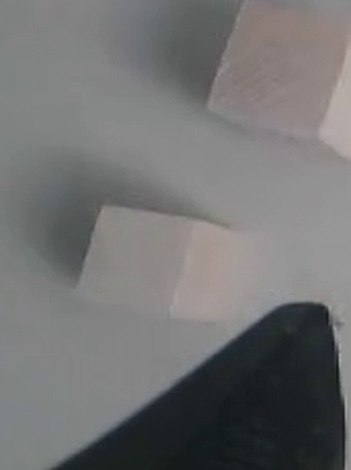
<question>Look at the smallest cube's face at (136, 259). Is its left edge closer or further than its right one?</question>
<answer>Further.</answer>
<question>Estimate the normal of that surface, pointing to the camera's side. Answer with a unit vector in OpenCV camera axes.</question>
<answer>x=-0.47, y=-0.13, z=-0.88</answer>
